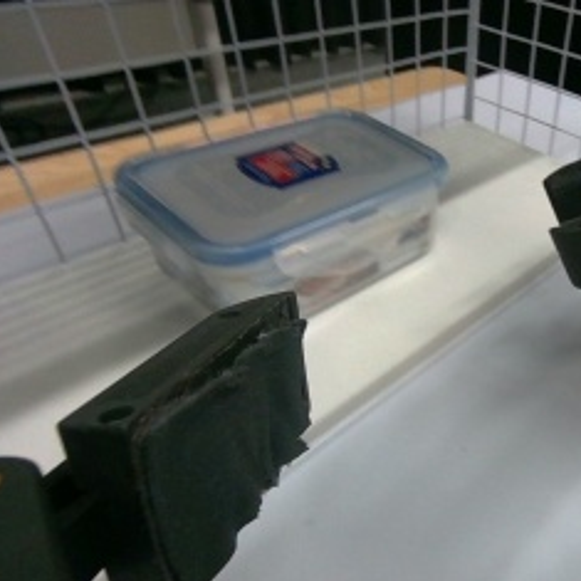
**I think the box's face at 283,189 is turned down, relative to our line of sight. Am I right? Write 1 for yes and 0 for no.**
0

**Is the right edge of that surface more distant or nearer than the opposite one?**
Nearer.

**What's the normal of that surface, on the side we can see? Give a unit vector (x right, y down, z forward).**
(-0.13, -0.75, -0.65)

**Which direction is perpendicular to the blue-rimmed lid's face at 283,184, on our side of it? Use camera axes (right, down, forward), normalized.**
(-0.13, -0.75, -0.65)

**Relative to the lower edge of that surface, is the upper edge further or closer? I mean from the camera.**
Further.

